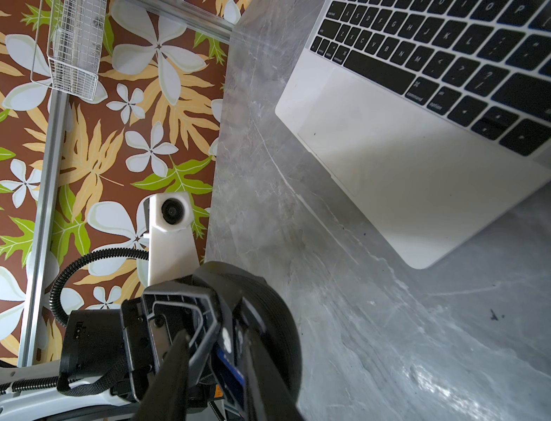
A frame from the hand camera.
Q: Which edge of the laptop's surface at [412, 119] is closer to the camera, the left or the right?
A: Right
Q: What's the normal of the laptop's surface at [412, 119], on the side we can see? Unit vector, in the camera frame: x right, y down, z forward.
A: x=-0.81, y=-0.10, z=-0.58
